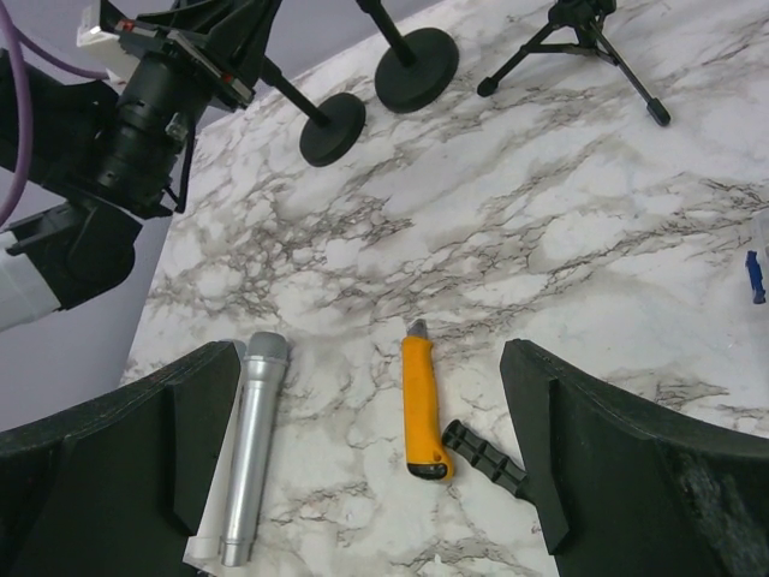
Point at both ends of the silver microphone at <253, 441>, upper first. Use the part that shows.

<269, 332> and <234, 566>

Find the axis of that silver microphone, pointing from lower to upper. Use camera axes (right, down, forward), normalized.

(0.09, -0.96, 0.27)

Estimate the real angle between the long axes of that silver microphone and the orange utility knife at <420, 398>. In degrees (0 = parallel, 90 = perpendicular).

20°.

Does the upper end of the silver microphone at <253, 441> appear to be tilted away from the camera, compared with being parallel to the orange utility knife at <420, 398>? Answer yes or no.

No.

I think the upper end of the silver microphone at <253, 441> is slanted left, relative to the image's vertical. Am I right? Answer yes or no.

No.

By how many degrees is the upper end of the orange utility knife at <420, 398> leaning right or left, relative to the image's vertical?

6° left.

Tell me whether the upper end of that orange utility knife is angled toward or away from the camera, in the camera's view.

Away from the camera.

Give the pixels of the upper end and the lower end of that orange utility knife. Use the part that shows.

<412, 321> and <428, 481>

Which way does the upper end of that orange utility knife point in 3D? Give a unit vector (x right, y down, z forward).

(-0.06, -0.83, 0.55)

